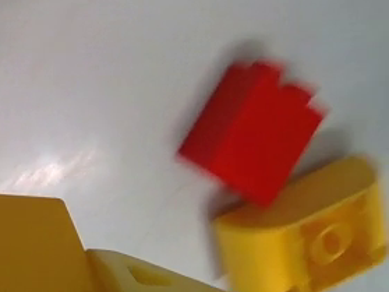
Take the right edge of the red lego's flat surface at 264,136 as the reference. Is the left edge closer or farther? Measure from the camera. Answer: closer
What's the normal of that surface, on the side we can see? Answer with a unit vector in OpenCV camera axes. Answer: (0.58, 0.28, -0.77)
